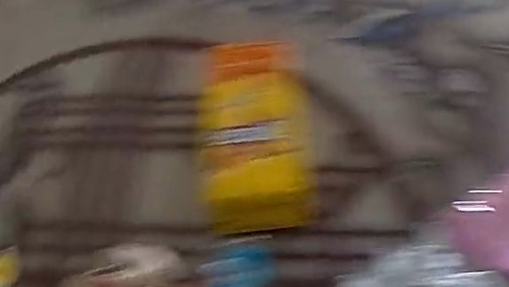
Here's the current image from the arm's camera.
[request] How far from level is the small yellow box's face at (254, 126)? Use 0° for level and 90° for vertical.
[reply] 1°
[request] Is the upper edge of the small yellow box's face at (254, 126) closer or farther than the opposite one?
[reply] farther
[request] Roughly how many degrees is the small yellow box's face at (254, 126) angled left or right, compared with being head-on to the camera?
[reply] left by 2°
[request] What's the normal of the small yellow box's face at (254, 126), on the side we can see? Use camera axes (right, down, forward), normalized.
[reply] x=-0.03, y=-0.66, z=-0.75
